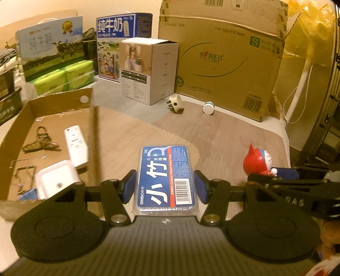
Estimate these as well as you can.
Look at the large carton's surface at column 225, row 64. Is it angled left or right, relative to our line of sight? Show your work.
Normal (right, down, forward): (-0.48, 0.53, -0.70)
Result: Left.

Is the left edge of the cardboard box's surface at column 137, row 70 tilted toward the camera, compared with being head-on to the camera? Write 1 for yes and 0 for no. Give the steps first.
Normal (right, down, forward): (-0.54, 0.50, -0.67)
Result: 0

